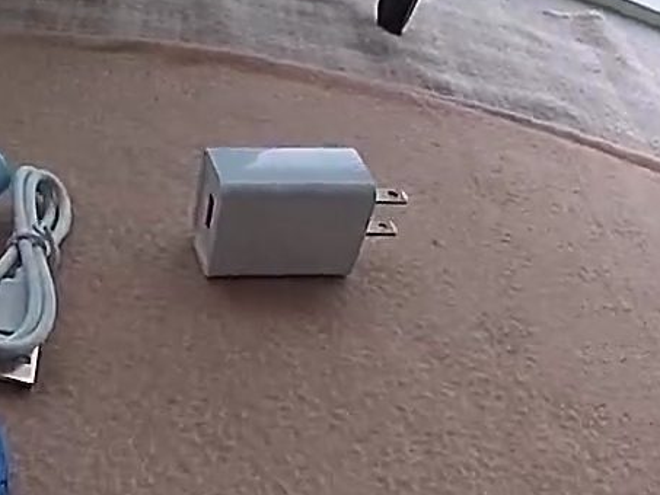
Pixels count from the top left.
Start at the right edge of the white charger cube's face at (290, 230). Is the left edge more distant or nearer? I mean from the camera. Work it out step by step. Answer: Normal (right, down, forward): x=0.30, y=0.63, z=-0.72
Result: nearer
